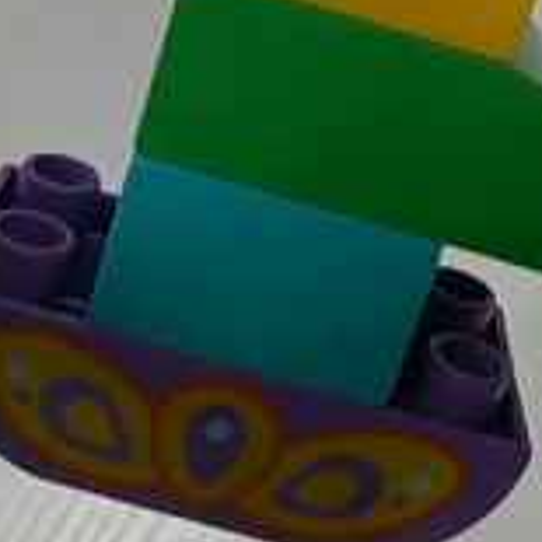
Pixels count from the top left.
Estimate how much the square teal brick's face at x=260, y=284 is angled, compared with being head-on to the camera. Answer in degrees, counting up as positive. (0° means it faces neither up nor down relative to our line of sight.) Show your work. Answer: Normal (right, down, forward): [-0.09, 0.48, -0.87]
Result: -30
